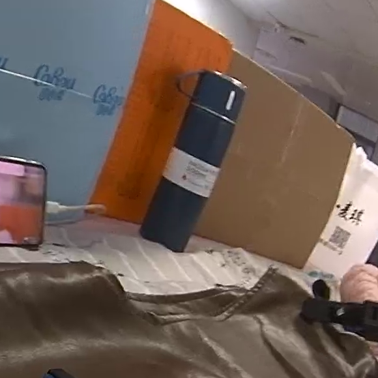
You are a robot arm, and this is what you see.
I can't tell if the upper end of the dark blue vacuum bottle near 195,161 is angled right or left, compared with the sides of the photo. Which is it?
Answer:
right
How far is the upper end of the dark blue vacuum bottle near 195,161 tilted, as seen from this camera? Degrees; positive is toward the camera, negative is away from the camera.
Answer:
3
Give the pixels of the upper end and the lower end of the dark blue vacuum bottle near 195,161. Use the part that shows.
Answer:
226,75 and 158,245
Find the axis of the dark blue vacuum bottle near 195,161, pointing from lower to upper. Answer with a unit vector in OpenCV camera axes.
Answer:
x=0.42, y=-0.90, z=-0.10
